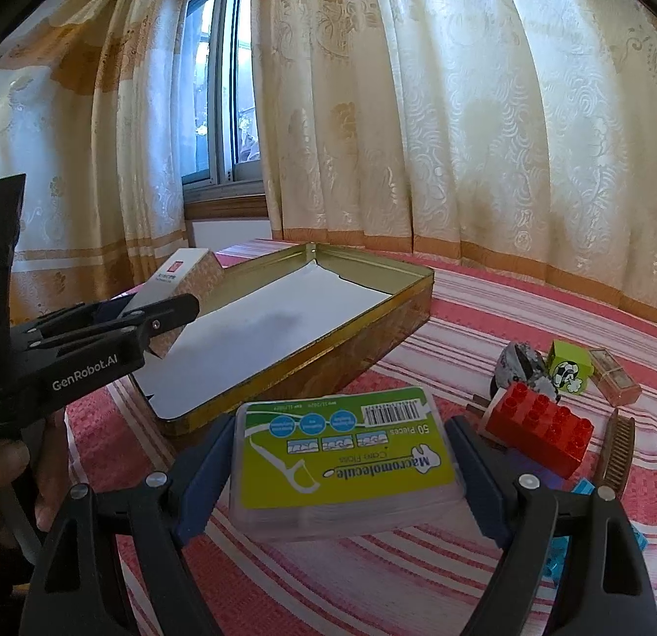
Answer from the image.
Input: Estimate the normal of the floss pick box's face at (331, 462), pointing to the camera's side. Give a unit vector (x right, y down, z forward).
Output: (-0.03, -0.80, -0.59)
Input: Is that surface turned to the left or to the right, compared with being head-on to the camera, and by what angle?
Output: Left by 2 degrees
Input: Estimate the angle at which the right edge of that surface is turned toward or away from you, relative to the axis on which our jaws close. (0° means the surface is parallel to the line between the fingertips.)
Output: Toward by 1 degree
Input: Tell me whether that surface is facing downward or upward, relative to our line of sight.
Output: Up
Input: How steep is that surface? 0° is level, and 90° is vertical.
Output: 9 degrees
